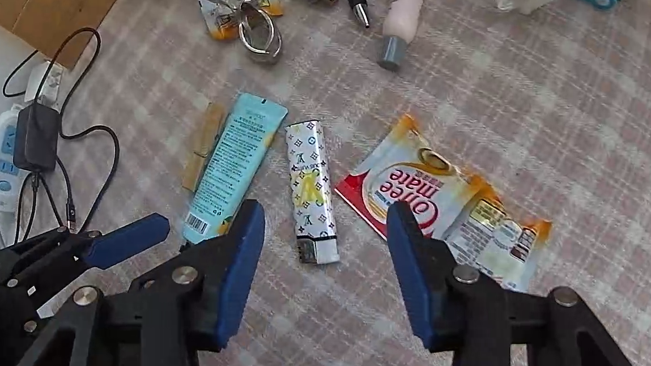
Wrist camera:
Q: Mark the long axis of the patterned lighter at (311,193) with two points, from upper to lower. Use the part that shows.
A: (303,120) and (320,265)
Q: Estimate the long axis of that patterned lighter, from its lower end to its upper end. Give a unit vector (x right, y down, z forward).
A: [-0.12, -0.99, 0.11]
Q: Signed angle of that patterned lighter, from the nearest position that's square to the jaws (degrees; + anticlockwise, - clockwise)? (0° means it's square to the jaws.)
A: 8
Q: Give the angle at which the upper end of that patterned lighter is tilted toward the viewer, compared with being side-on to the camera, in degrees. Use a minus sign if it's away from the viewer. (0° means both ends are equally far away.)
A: -5
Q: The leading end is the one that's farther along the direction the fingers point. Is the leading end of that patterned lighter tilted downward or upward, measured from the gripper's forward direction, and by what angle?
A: 58 degrees up
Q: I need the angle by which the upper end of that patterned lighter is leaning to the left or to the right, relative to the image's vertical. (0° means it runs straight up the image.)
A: 7 degrees left
